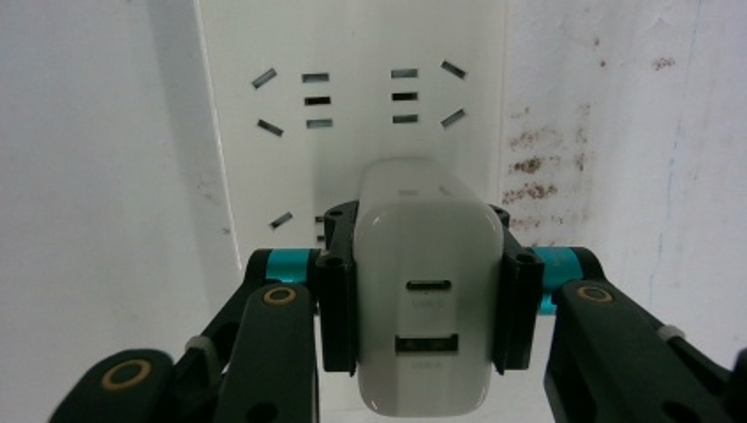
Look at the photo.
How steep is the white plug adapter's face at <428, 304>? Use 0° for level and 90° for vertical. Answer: 2°
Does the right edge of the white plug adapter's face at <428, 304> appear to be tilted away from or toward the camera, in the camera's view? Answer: away
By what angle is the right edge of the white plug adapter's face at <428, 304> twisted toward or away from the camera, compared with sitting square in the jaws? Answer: 4° away
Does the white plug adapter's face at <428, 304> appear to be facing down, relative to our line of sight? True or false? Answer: true
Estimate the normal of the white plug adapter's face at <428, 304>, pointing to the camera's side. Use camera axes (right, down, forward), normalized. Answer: (0.07, 0.27, -0.96)
